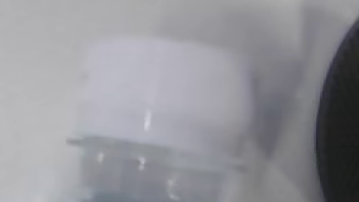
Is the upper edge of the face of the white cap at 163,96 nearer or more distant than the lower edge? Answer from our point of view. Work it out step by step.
Normal (right, down, forward): x=0.02, y=-0.13, z=-0.99
Result: More distant.
